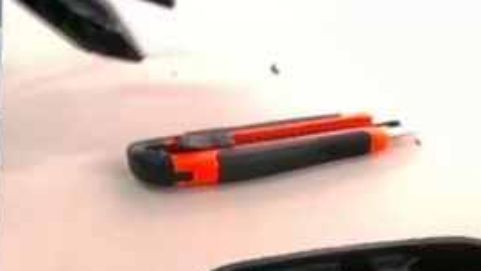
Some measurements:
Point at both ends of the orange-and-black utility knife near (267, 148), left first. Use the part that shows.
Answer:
(128, 170) and (413, 126)
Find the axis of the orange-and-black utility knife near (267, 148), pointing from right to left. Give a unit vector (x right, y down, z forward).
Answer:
x=-0.96, y=0.13, z=-0.26
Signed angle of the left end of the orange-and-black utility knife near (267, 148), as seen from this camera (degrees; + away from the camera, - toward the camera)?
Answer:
-18
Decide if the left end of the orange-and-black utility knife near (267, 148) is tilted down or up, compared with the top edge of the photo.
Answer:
down
